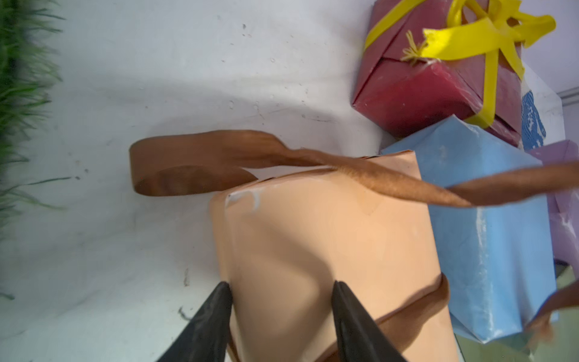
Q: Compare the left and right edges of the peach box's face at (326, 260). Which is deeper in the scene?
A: Right
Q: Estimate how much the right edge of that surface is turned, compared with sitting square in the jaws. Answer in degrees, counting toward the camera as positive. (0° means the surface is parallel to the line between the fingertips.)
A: -25
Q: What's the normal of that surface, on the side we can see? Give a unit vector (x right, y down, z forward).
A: x=0.45, y=-0.11, z=-0.89
